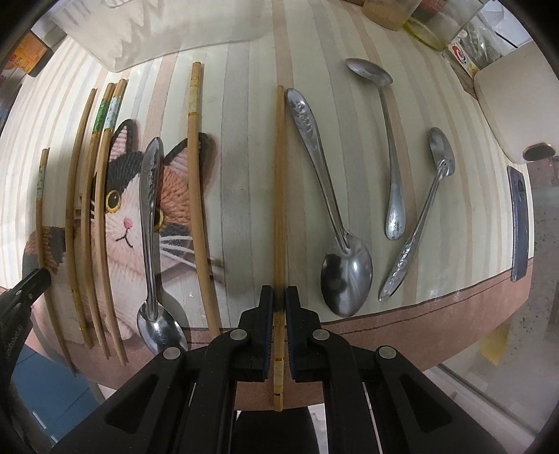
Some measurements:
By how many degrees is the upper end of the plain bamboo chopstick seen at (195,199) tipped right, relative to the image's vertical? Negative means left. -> -4
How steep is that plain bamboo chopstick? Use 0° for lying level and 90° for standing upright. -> 1°
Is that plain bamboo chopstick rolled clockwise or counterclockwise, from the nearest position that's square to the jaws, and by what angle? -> 8° counterclockwise
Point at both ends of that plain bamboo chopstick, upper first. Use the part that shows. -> (196,61) and (217,337)
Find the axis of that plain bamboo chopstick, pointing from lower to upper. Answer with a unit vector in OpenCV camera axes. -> [-0.13, -0.99, 0.03]
